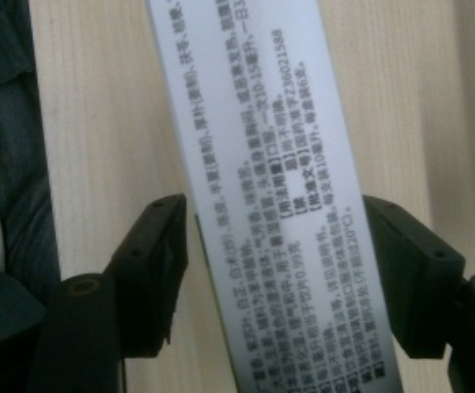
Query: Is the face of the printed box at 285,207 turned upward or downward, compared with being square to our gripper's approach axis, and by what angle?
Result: 16 degrees upward
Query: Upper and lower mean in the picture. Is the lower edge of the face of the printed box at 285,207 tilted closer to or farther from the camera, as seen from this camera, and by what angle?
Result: 4 degrees farther from the camera
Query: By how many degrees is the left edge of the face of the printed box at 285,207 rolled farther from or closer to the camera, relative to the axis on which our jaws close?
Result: 3 degrees closer to the camera
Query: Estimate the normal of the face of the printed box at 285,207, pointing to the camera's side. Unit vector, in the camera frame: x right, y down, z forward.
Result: x=0.06, y=0.04, z=-1.00
